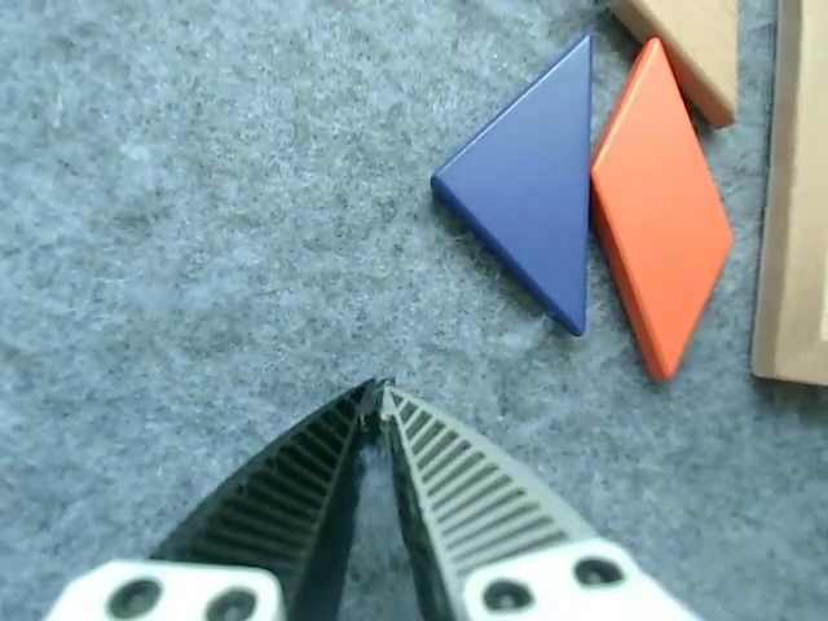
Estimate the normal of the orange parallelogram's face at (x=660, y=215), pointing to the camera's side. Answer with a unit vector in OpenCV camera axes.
[0.06, -0.02, -1.00]
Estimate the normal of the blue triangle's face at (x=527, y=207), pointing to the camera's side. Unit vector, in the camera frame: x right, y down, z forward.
[0.05, -0.02, -1.00]
